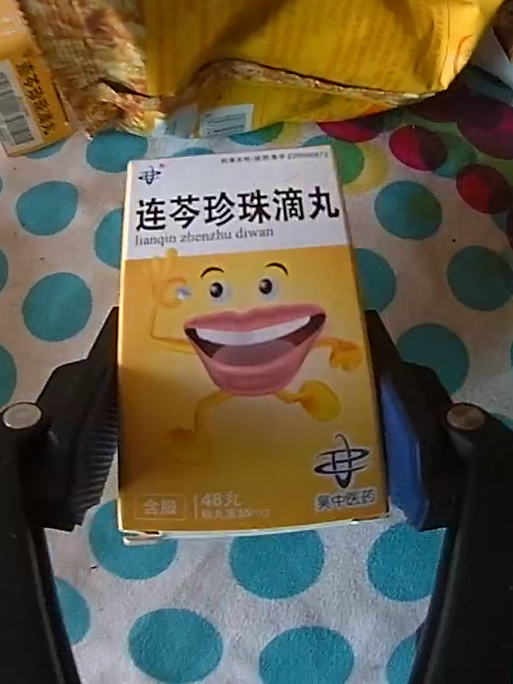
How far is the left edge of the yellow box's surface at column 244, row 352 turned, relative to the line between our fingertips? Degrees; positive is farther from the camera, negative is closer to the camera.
2
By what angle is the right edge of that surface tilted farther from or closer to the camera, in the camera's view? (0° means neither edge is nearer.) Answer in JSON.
{"direction": "closer", "degrees": 1}
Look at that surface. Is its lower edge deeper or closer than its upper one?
Closer
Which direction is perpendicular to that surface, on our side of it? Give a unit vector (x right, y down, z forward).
(0.01, -0.24, -0.97)
